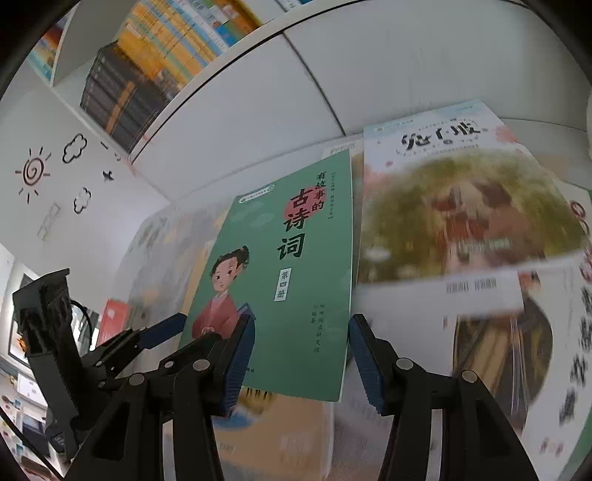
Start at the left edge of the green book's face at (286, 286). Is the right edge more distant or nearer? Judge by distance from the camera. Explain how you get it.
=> Normal (right, down, forward): [-0.51, -0.57, -0.64]
Result: Nearer.
